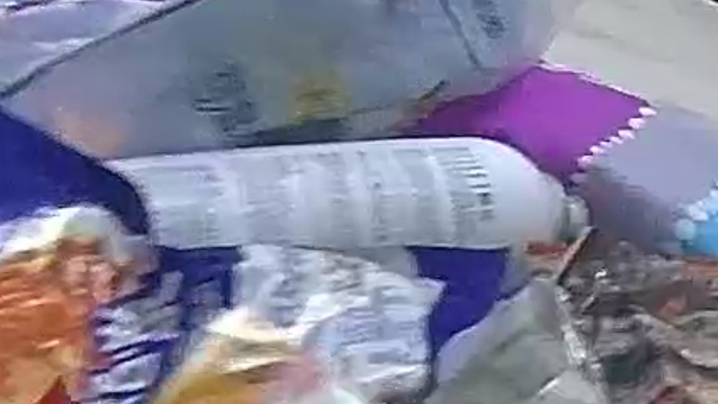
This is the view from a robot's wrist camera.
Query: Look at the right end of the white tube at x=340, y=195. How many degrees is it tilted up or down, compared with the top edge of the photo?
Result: Up by 1 deg.
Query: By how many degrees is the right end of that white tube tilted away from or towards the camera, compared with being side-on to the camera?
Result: Away by 30 deg.
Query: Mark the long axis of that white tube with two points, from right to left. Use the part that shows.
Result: x=570, y=200 and x=112, y=204
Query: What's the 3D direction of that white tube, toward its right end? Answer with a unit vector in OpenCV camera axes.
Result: [0.87, 0.02, 0.49]
